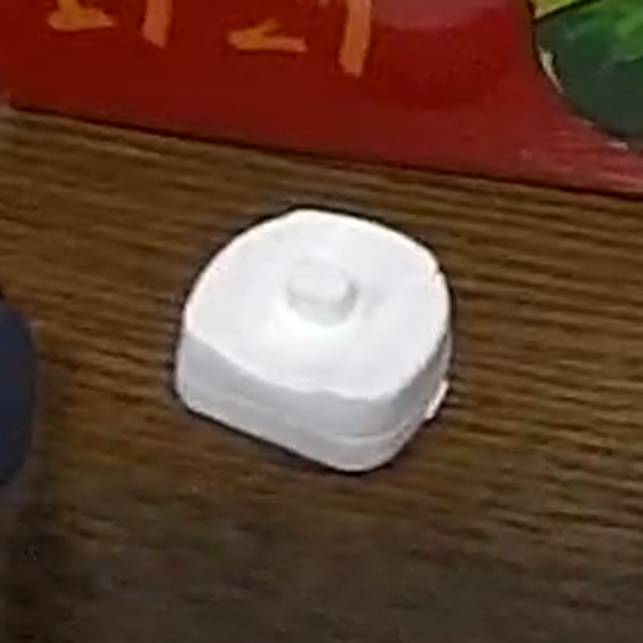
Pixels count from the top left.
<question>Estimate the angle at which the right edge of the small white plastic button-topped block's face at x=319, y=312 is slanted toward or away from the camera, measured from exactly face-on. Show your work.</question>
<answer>Normal (right, down, forward): (-0.07, -0.61, -0.79)
Result: 5 degrees toward</answer>
